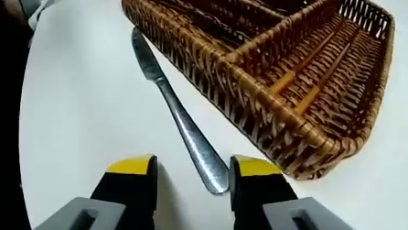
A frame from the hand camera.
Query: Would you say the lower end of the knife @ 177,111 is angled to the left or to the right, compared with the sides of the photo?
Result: Right
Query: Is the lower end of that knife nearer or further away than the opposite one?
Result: Nearer
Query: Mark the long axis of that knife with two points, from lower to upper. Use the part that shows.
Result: 227,190 and 131,29
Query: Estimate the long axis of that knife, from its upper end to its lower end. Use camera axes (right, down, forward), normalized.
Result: (0.50, 0.72, -0.47)
